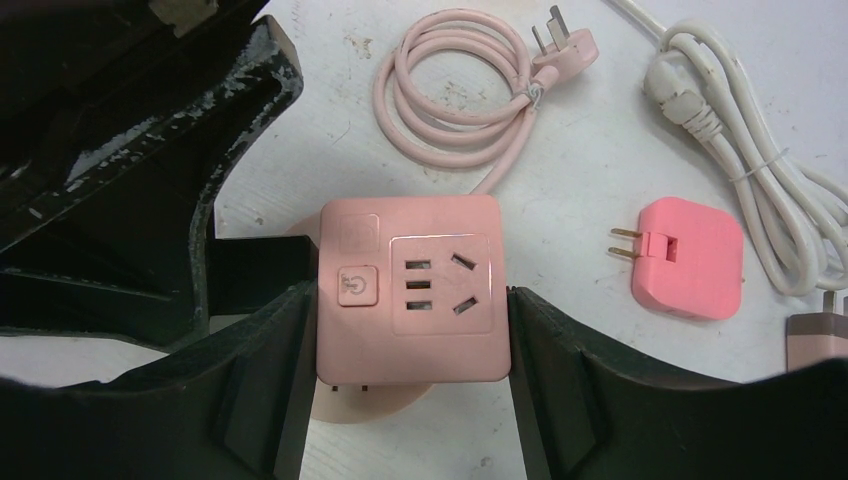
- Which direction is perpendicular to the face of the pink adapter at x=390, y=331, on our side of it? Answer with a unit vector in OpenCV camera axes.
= [-0.04, -0.21, -0.98]
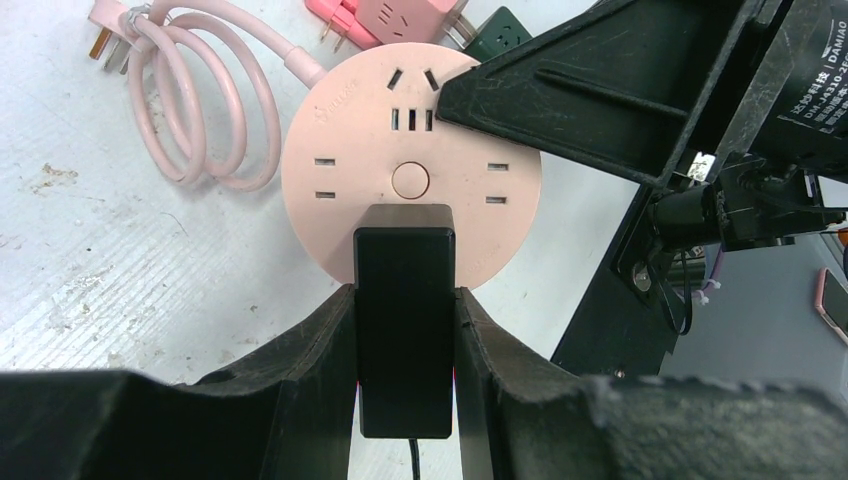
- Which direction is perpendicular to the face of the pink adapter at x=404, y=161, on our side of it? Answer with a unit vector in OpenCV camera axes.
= [-0.03, 0.17, -0.99]
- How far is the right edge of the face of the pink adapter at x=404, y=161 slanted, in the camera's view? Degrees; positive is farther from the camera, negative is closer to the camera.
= -4
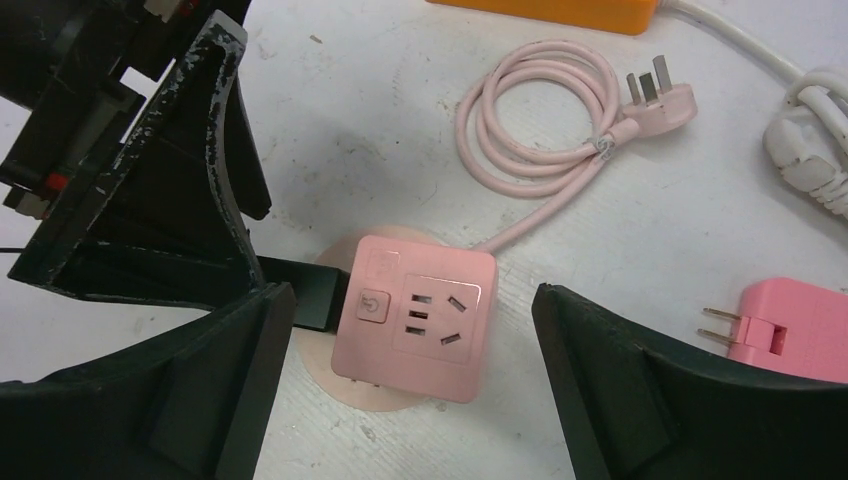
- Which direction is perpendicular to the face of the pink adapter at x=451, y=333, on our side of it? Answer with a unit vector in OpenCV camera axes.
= [-0.16, -0.25, -0.96]
